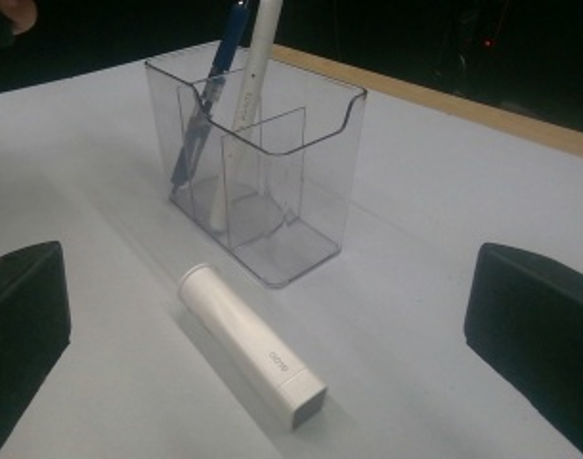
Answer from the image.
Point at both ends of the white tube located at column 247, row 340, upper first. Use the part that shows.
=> column 187, row 272 and column 313, row 414
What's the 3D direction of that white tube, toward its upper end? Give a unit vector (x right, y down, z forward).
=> (-0.67, -0.53, 0.52)
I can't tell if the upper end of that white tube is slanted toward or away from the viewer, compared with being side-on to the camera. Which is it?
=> Away.
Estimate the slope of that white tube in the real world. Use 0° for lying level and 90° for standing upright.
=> 4 degrees.
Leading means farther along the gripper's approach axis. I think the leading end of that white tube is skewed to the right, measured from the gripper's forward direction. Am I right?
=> Nope.
